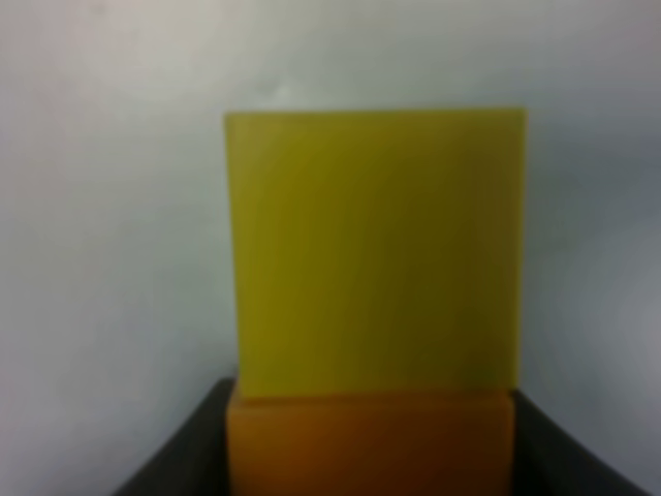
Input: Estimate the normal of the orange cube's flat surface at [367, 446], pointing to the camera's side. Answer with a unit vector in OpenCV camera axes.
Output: x=0.02, y=0.12, z=-0.99
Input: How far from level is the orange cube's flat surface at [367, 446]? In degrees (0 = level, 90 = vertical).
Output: 6°
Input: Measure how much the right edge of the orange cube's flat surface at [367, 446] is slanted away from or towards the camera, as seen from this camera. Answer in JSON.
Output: {"direction": "away", "degrees": 5}
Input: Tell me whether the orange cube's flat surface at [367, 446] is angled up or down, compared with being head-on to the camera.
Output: Down
